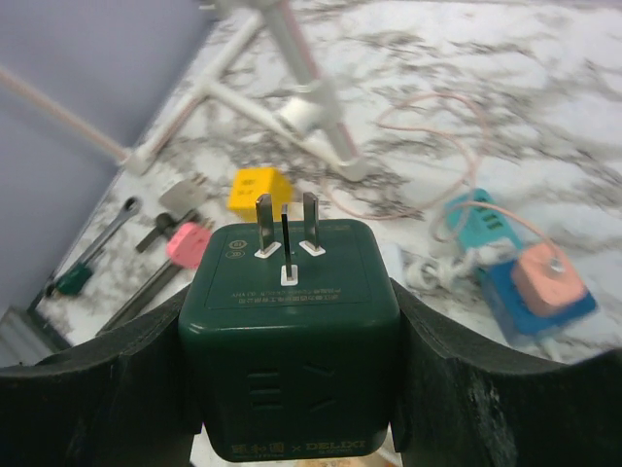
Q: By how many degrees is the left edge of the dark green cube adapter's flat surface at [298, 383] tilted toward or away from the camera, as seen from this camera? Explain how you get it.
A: Normal (right, down, forward): x=0.05, y=0.46, z=-0.89
Result: 2 deg toward
